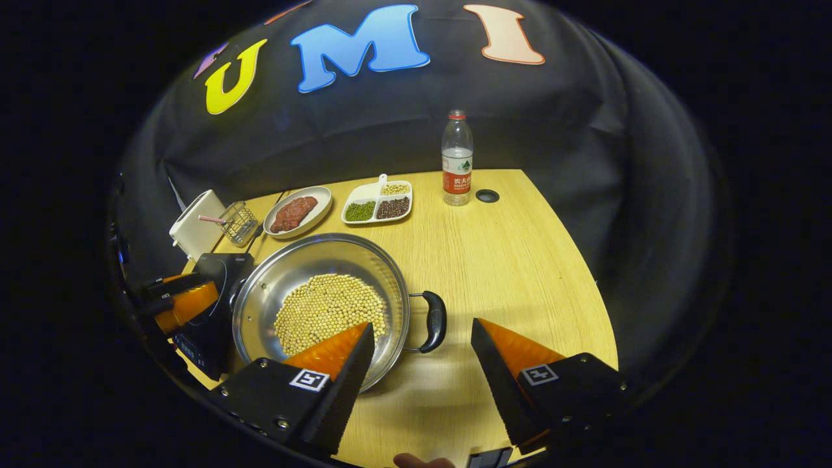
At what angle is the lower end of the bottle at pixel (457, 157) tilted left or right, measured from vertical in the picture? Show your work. Ends: lower (457, 205); upper (454, 110)
Result: 2° right
